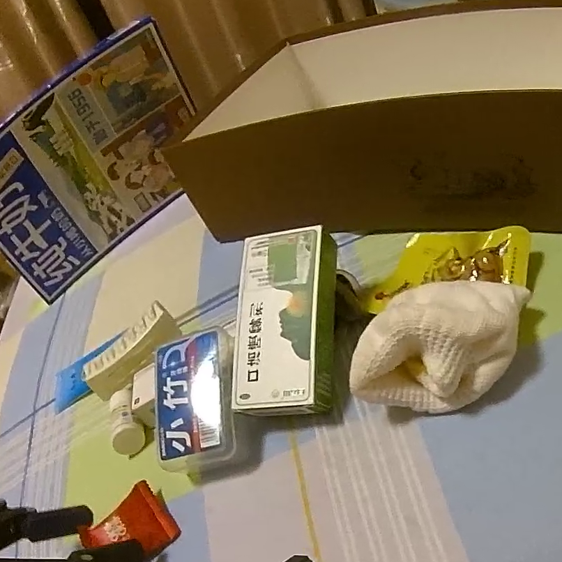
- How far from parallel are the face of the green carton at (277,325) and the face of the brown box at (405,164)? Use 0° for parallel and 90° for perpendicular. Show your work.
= Normal (right, down, forward): x=-0.42, y=-0.36, z=-0.83
Other normal: x=-0.38, y=0.75, z=-0.55
Result: 70 degrees
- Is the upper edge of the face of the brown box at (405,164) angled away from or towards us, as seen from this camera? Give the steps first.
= Normal (right, down, forward): x=-0.38, y=0.75, z=-0.55
Result: towards
